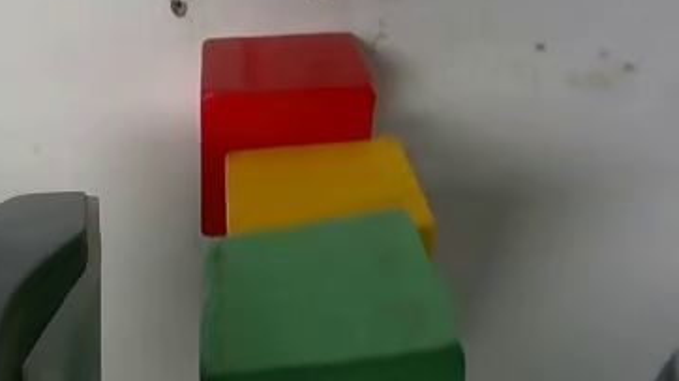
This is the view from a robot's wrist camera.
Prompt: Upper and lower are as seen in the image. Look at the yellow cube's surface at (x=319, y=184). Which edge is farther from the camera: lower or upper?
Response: the upper edge

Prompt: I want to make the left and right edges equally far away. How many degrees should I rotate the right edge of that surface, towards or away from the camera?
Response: turn it 2 degrees towards the camera

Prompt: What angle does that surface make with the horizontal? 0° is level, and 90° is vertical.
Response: 87 degrees

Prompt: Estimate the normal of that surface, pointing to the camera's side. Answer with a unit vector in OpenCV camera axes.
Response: x=0.03, y=-0.85, z=-0.53

